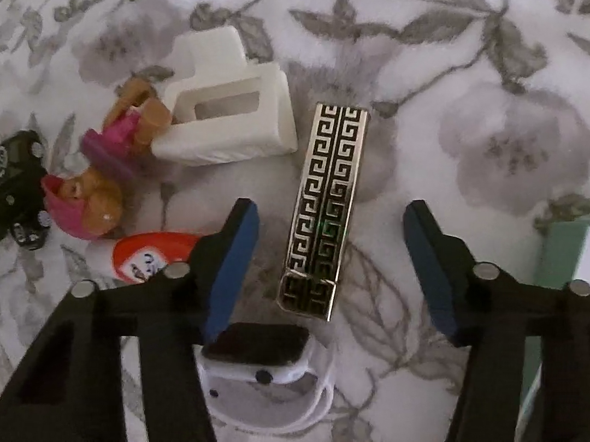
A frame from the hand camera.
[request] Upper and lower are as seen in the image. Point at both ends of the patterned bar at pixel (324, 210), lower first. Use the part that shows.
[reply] (300, 314) and (347, 105)
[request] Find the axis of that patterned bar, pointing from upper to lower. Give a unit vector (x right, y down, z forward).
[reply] x=-0.22, y=0.97, z=0.06
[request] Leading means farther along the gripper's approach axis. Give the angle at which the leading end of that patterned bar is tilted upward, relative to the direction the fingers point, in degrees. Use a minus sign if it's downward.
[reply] 60
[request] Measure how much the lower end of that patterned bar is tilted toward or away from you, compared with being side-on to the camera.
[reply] away by 1 deg
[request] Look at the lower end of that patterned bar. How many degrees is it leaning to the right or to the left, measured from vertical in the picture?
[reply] left by 13 deg
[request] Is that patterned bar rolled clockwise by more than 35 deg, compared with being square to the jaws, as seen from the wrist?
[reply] nope
